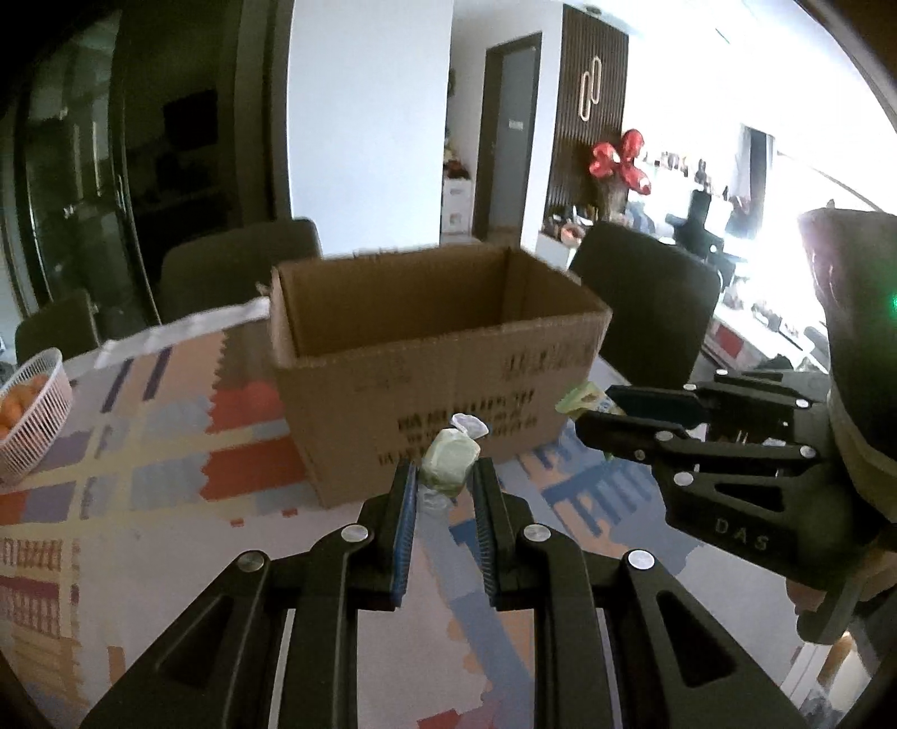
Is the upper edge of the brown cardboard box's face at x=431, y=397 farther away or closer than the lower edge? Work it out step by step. Normal (right, down, forward): x=0.37, y=0.61, z=-0.70
Result: closer
